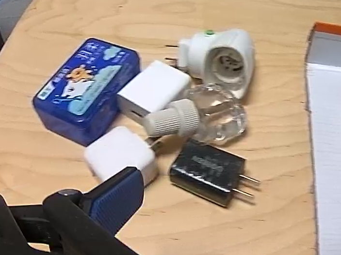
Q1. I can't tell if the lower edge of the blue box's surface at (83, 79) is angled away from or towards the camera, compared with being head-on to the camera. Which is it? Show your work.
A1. Normal (right, down, forward): [-0.06, -0.60, -0.80]
Result: towards the camera

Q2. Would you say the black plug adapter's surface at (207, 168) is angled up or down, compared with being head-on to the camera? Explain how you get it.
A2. Normal (right, down, forward): [-0.06, -0.61, -0.79]
Result: up

